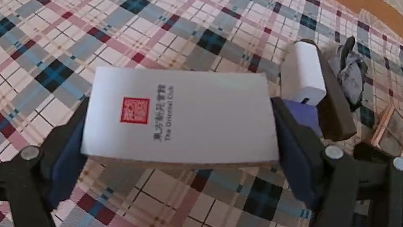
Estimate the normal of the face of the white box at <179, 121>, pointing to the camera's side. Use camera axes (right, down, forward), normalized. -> [0.11, -0.33, -0.94]
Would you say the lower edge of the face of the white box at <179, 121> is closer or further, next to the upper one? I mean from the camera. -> Closer.
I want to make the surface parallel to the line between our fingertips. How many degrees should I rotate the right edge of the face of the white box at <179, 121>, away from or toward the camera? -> Turn it toward the camera by 2 degrees.
